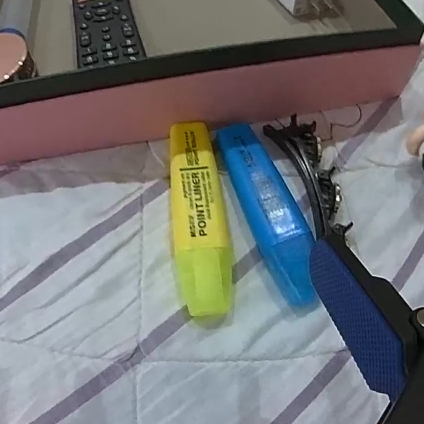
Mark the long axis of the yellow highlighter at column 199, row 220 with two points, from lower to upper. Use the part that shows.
column 209, row 317 and column 187, row 122
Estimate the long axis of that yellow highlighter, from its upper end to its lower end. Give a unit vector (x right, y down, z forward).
[0.12, 0.90, -0.43]
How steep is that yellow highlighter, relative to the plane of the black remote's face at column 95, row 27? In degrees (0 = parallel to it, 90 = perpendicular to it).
2°
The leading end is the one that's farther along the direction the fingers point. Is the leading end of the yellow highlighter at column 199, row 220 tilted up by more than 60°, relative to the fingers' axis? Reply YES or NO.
NO
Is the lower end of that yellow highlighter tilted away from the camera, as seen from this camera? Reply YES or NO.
NO
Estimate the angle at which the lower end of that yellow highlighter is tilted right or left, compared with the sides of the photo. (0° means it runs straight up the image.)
right by 6°
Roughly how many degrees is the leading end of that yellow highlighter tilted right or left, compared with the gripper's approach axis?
left by 2°
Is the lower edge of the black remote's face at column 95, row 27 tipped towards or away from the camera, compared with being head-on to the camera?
towards
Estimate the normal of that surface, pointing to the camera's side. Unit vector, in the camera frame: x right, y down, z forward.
[0.05, -0.46, -0.89]
